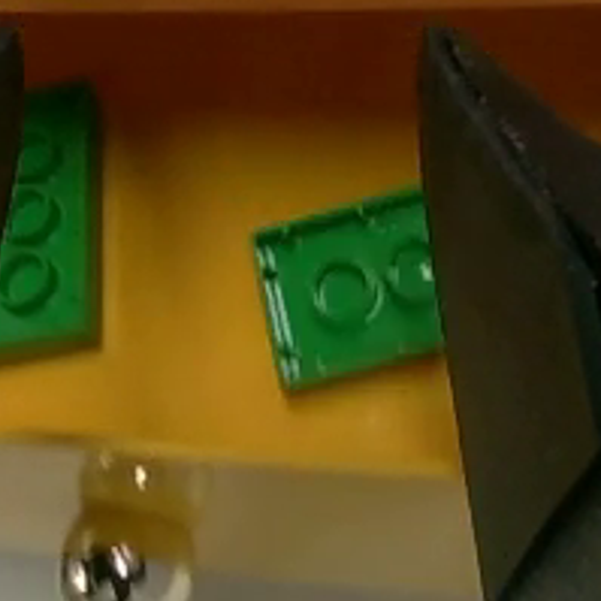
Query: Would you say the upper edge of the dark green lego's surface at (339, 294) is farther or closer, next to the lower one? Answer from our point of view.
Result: farther
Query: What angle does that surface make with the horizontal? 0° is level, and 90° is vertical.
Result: 3 degrees
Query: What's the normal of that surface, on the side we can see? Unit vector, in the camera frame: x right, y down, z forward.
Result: [-0.21, -0.33, -0.92]
